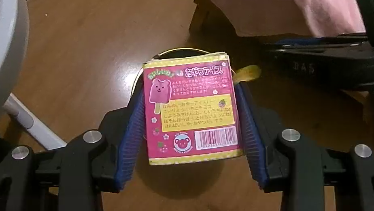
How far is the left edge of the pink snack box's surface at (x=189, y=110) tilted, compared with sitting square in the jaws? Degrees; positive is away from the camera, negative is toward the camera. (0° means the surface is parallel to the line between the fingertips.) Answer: 4
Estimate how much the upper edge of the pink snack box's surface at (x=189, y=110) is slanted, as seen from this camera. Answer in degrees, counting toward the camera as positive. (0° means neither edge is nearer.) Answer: -11
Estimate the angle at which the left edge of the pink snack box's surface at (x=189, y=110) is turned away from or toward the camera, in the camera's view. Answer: 3° away
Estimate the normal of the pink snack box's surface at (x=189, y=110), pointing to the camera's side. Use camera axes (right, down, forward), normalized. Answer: x=-0.06, y=-0.22, z=-0.97
